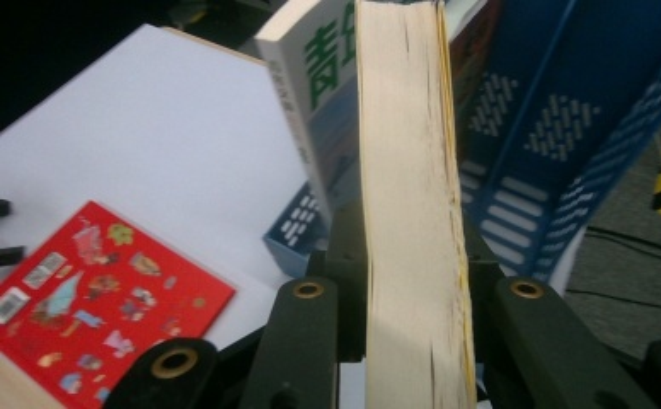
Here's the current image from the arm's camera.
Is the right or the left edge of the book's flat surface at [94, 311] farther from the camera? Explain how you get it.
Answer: Normal (right, down, forward): (-0.10, -0.49, -0.87)
Result: Left.
